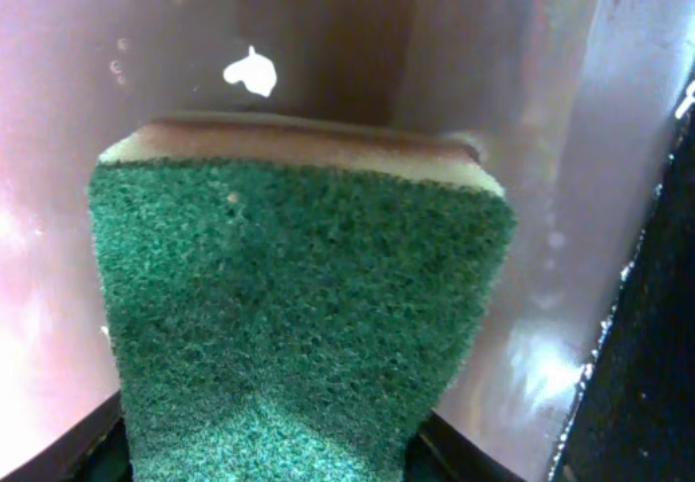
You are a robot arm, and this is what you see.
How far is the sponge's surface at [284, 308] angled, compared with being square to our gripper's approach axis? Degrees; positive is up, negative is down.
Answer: -1
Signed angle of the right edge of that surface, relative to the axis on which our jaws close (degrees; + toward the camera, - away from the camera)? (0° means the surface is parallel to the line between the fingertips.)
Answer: 5
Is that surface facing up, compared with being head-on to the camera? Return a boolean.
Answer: False
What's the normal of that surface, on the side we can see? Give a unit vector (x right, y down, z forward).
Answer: (0.09, 0.43, -0.90)
